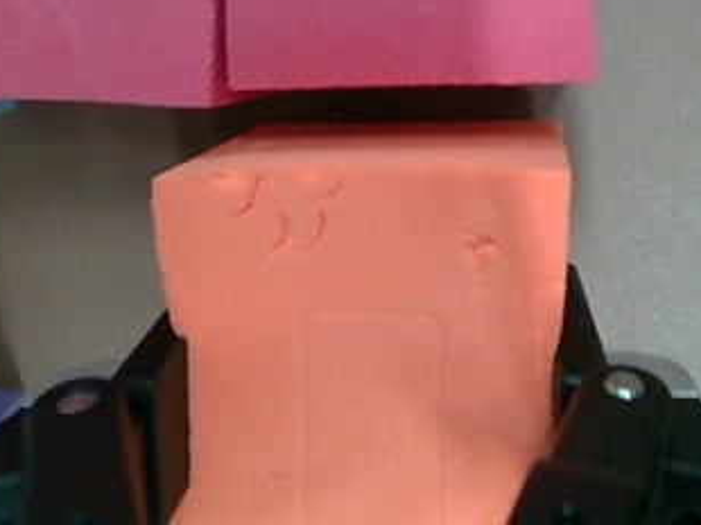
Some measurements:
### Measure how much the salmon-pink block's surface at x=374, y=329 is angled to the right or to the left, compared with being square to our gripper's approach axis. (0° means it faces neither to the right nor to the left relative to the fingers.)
3 deg left.

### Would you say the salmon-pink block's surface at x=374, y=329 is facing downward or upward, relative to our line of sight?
Down.

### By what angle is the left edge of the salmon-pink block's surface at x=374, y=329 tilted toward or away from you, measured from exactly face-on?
8 deg away.

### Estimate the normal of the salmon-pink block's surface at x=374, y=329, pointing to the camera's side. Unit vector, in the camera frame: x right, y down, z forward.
x=-0.15, y=0.35, z=-0.92

